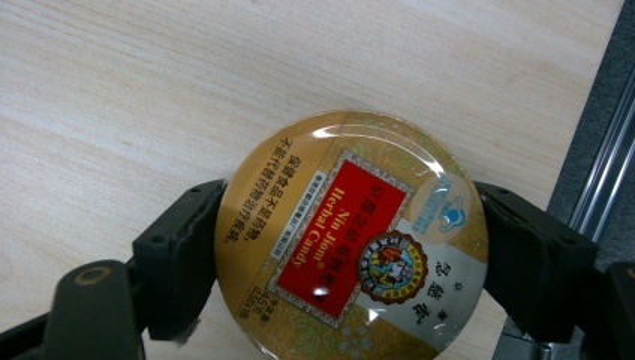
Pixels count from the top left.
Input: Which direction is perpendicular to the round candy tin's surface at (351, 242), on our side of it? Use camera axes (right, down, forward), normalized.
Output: x=0.03, y=-0.01, z=-1.00
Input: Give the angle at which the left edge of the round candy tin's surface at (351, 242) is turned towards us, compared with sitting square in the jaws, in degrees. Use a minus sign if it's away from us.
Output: 1
